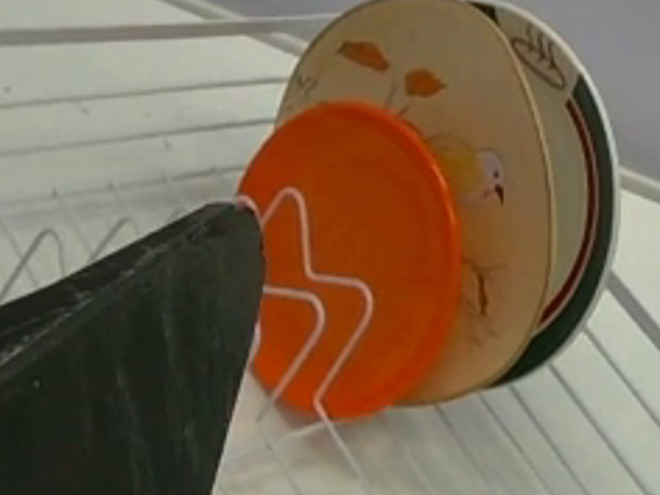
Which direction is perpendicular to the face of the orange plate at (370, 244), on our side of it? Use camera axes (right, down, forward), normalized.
(-0.65, 0.01, -0.76)

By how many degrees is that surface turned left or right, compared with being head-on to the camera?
39° left.

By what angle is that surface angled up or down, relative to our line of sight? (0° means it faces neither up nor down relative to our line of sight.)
1° down.

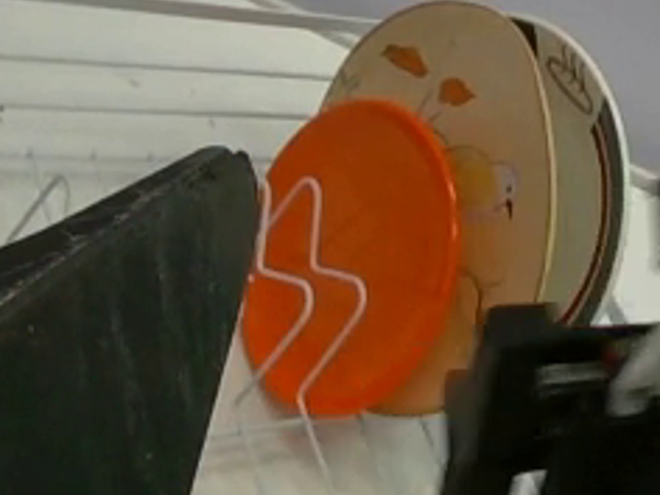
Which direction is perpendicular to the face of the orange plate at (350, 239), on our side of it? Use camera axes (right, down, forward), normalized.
(-0.66, -0.14, -0.74)

